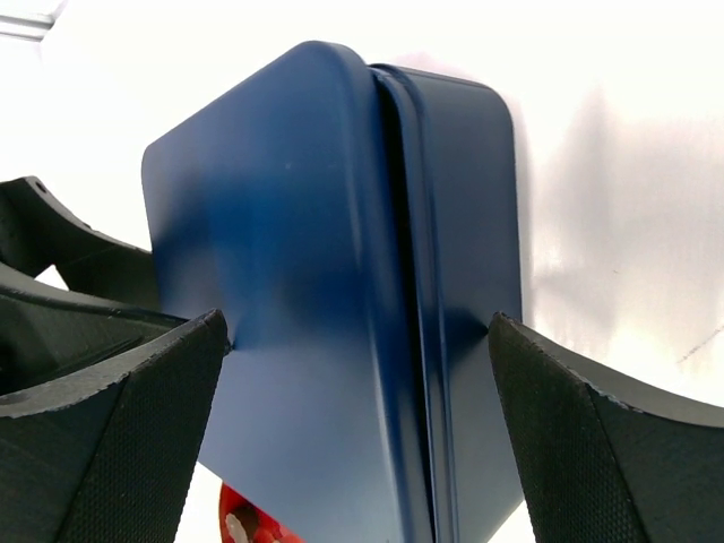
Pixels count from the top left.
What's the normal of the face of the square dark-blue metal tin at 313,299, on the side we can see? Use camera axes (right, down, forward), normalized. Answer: x=-0.70, y=0.17, z=-0.69
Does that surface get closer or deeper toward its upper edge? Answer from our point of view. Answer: Closer.
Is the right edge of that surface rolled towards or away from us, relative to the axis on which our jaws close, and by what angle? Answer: Towards by 44°.
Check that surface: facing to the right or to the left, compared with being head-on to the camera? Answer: Left.
